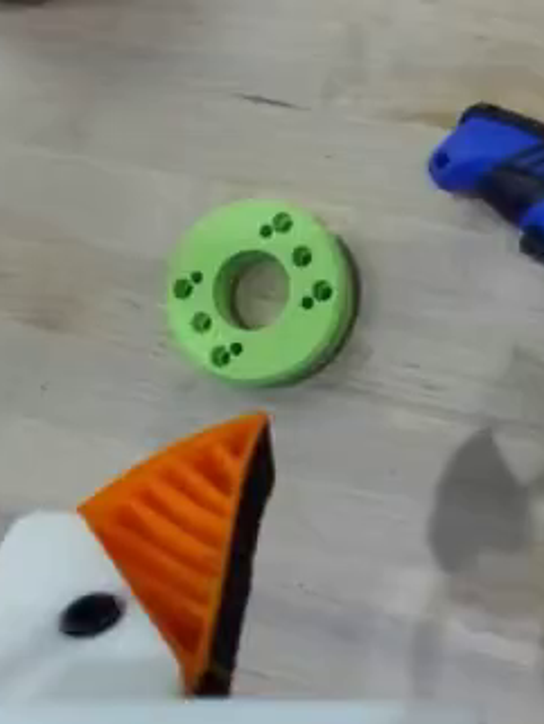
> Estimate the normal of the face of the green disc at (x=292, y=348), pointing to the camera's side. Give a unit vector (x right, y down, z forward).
(-0.39, -0.11, -0.91)
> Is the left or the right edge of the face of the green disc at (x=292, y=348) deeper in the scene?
Left
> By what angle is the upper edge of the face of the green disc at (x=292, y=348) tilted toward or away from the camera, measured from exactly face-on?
8 degrees away
